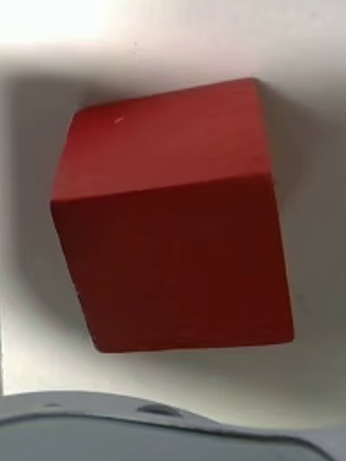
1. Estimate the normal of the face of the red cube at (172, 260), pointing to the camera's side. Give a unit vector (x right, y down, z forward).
x=0.03, y=0.55, z=-0.84
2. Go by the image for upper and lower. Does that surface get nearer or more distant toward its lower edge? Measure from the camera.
more distant
